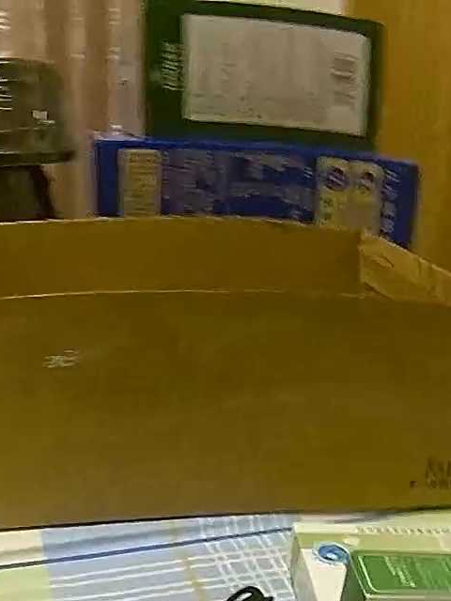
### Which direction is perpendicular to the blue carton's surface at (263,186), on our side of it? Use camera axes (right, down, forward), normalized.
(0.19, 0.27, -0.94)

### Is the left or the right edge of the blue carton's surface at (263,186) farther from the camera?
The right edge.

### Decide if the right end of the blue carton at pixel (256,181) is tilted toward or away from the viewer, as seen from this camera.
Away from the viewer.

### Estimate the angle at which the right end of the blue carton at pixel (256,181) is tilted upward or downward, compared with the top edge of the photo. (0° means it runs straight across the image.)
4° downward.

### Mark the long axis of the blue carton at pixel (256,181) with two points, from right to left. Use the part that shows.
(417,199) and (94,179)

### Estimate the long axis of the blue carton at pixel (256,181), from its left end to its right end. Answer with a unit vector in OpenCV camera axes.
(0.98, 0.00, 0.20)

